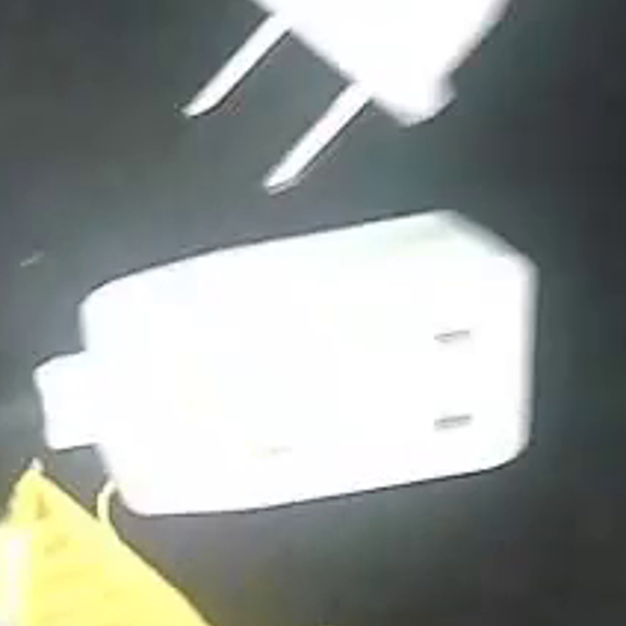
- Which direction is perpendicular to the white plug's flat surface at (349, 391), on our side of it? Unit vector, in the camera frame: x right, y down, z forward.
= [0.30, 0.35, -0.89]
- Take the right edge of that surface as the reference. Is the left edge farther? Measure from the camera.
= No.
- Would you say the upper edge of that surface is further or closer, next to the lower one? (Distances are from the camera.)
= Closer.
